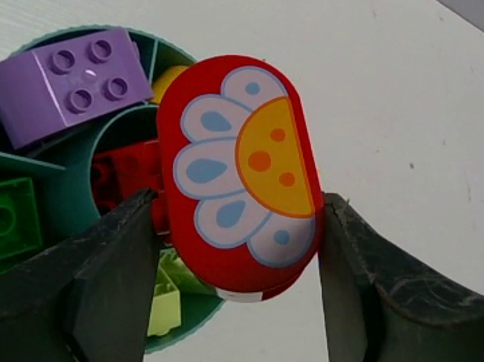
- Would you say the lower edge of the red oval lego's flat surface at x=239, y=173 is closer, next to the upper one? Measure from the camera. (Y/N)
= Y
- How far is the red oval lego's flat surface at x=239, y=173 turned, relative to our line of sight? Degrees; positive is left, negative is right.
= 2
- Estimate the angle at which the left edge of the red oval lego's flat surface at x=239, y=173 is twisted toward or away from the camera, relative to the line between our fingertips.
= toward by 1 degree
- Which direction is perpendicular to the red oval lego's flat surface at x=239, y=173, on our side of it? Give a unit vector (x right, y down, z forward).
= [-0.02, -0.24, -0.97]
